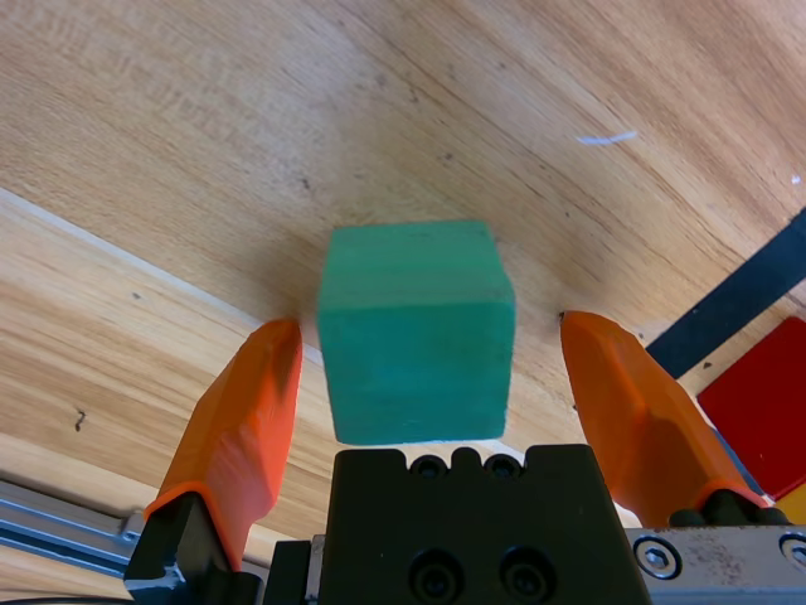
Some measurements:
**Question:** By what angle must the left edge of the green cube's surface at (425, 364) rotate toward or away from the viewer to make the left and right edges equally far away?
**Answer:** Turn it away from the viewer by 5 degrees.

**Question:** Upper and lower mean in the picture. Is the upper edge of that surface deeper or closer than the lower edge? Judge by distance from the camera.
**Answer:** Closer.

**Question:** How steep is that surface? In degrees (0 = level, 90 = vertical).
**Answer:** 1 degree.

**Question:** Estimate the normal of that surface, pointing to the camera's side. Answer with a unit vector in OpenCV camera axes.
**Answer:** [0.03, 0.52, -0.85]

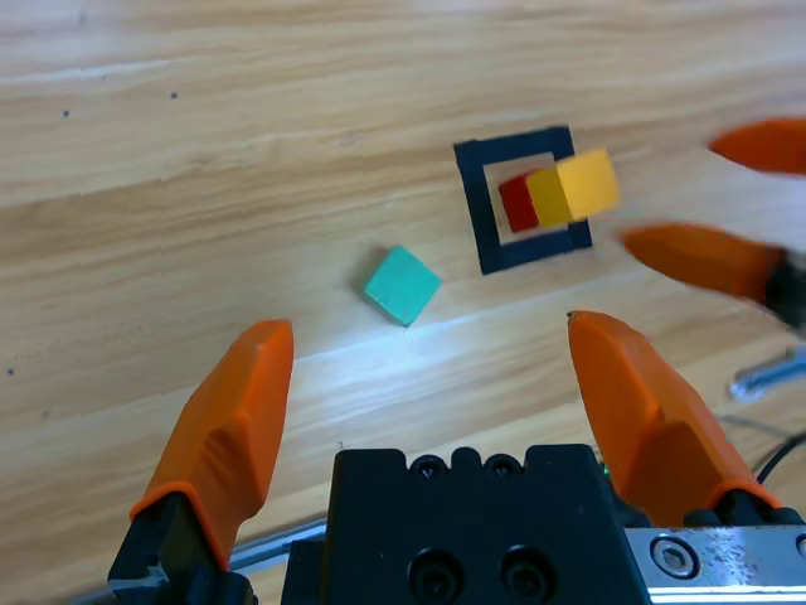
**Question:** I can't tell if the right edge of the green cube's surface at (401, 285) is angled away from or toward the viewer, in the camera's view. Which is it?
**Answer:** Away from the viewer.

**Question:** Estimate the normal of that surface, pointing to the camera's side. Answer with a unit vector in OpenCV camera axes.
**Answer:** [0.24, -0.01, -0.97]

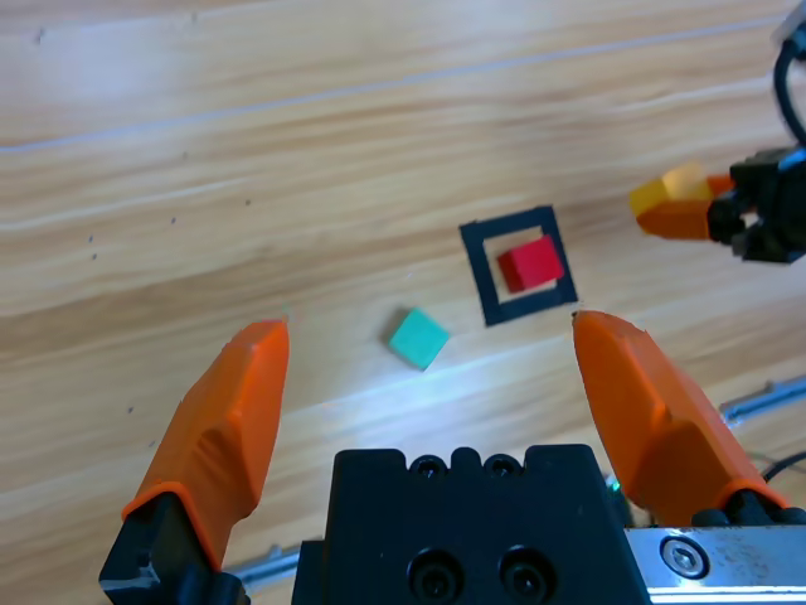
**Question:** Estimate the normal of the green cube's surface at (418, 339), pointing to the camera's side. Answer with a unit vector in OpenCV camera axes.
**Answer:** [0.16, -0.11, -0.98]

